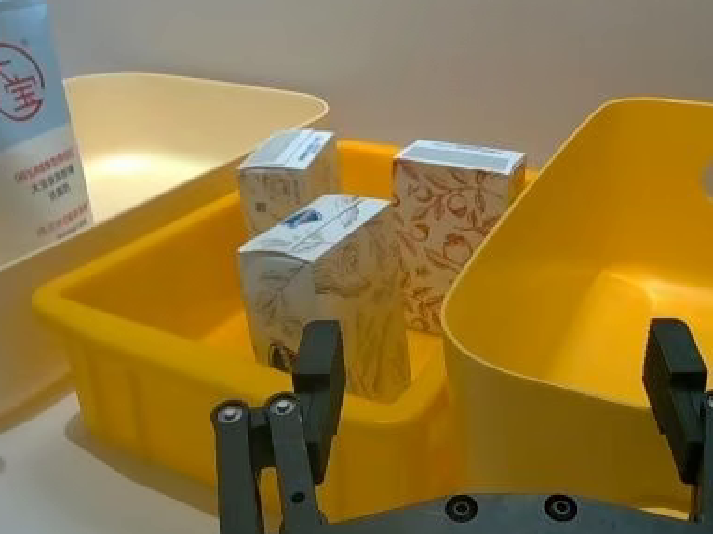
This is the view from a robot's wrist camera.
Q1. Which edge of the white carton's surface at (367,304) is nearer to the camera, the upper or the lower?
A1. Upper

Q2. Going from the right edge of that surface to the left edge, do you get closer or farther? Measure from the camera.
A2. Closer

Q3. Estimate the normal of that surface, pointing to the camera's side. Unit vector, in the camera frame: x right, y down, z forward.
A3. x=0.85, y=0.13, z=-0.51

